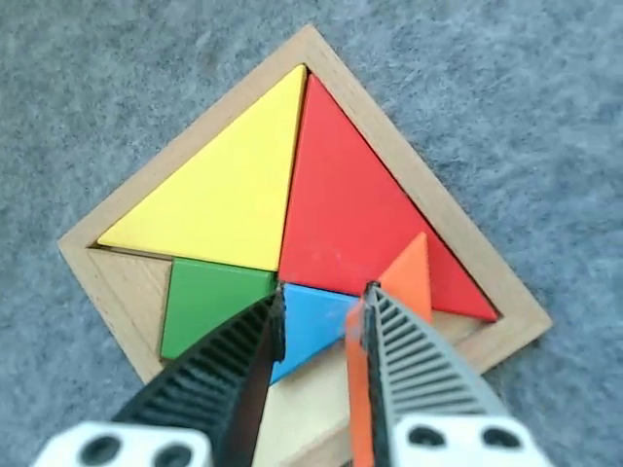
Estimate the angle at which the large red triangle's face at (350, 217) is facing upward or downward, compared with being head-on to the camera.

Up by 2 deg.

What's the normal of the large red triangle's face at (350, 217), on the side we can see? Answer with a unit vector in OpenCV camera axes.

(-0.21, 0.00, -0.98)

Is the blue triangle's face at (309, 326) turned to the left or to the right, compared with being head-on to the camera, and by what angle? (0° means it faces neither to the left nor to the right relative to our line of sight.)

Left by 11 deg.

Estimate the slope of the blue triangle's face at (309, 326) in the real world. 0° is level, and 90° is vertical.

2 deg.

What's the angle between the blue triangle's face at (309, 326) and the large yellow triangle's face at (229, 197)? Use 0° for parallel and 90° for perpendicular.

2 deg.

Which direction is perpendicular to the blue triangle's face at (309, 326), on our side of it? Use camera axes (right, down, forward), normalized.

(-0.18, 0.02, -0.98)

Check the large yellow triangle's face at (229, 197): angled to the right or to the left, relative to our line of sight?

Left.

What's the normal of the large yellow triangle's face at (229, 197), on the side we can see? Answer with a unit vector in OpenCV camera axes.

(-0.21, 0.01, -0.98)

